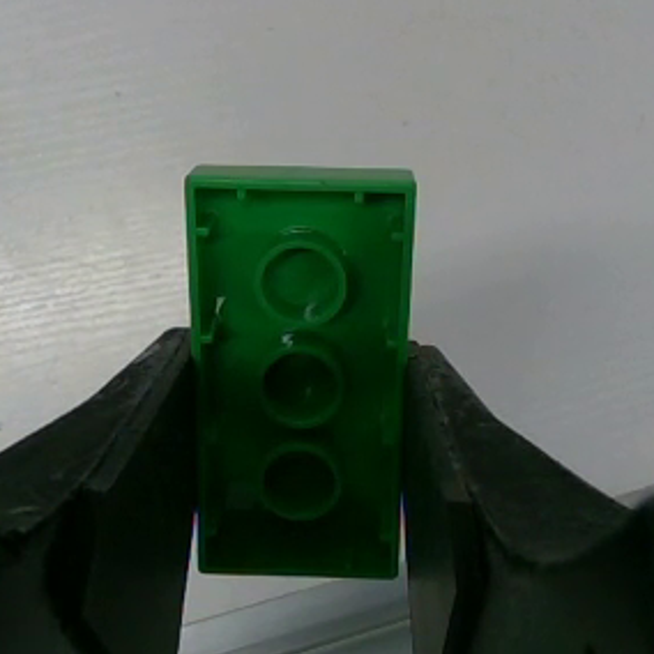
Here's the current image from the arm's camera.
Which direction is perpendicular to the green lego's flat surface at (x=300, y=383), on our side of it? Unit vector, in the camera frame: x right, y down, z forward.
x=0.01, y=0.32, z=-0.95

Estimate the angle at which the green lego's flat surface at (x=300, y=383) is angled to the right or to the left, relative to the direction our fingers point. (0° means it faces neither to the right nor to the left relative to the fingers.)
2° right

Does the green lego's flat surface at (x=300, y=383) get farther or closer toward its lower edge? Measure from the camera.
farther

